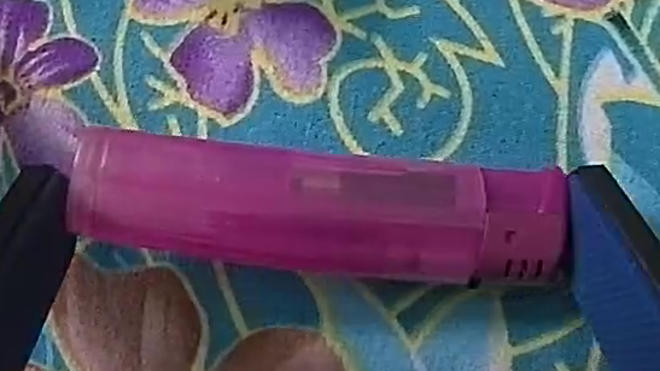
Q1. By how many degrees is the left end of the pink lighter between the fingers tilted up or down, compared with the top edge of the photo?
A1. 7 degrees up

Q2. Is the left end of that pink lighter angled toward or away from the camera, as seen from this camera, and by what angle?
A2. 0 degrees

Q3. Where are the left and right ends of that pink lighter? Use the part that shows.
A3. (69, 178) and (566, 235)

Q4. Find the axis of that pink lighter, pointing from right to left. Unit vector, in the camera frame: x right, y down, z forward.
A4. (-0.99, -0.11, -0.01)

